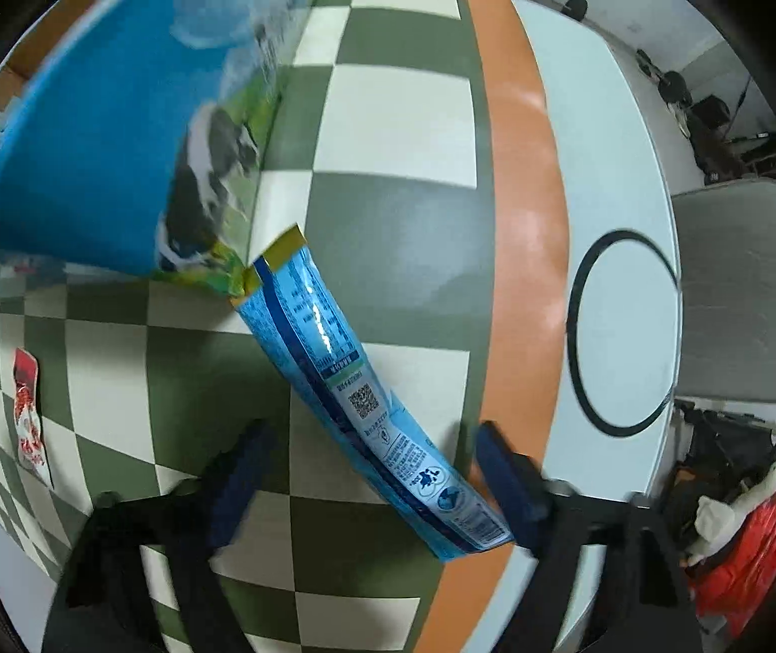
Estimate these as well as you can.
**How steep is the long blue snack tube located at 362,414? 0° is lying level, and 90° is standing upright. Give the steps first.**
Ends: upper 250,255; lower 484,563
Axis, lower to upper (right, down, forward): (-0.59, -0.81, 0.01)
Up: (0.09, 0.02, -1.00)
Result: 4 degrees

